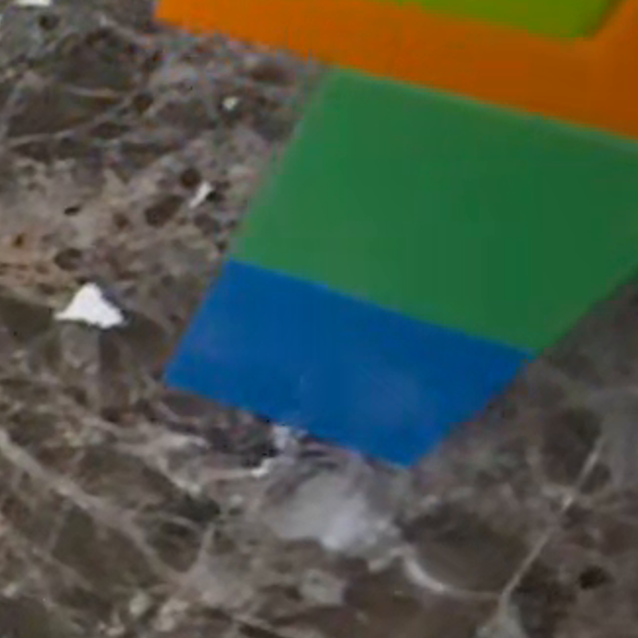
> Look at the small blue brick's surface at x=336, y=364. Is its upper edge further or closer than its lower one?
Closer.
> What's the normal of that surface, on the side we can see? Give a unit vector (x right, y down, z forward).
(-0.33, 0.84, -0.44)
